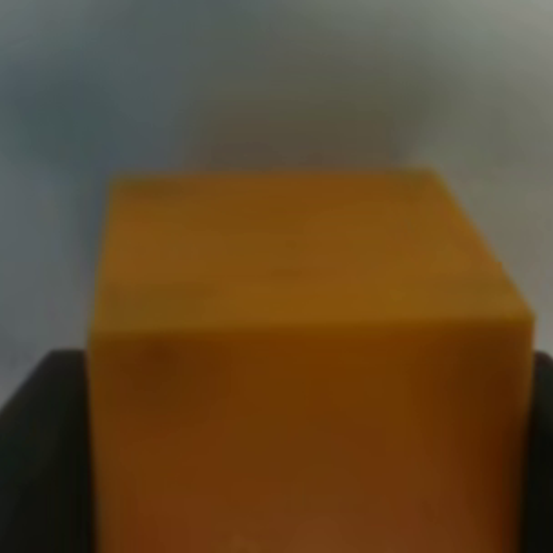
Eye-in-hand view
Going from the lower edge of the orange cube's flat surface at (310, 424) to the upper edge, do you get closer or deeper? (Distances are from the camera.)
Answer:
closer
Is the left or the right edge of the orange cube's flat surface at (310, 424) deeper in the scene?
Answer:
the right edge
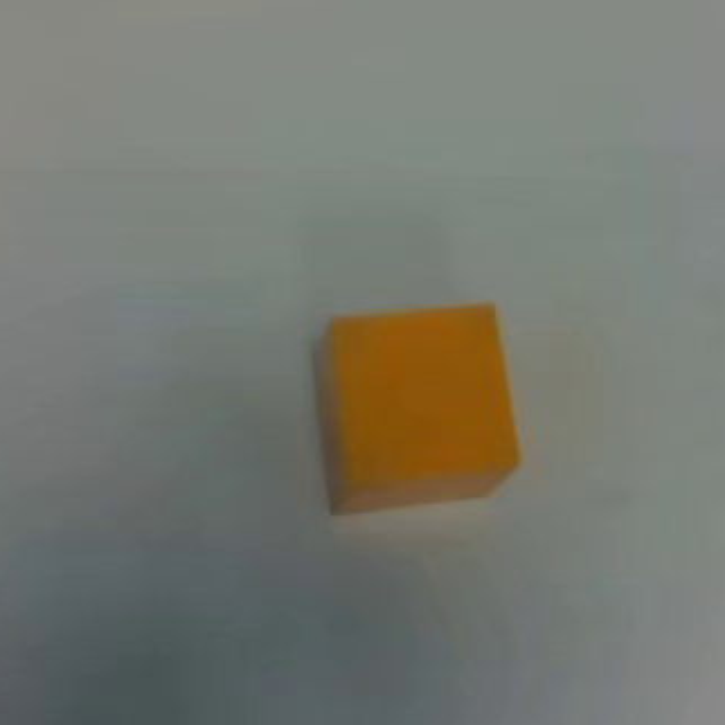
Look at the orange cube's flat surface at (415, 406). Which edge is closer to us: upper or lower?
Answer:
the lower edge
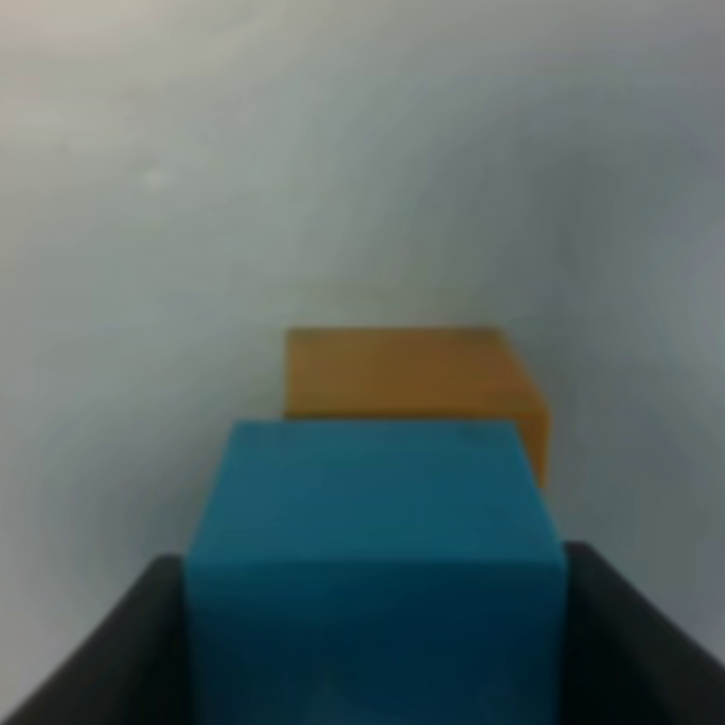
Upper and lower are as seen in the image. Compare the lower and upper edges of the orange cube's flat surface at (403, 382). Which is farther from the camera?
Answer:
the upper edge
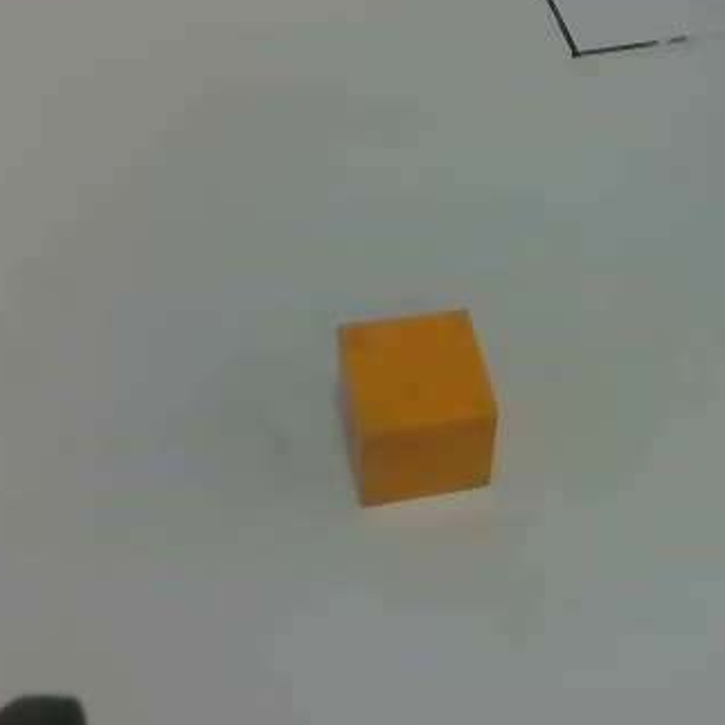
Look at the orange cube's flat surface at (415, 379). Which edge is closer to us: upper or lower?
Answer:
the lower edge
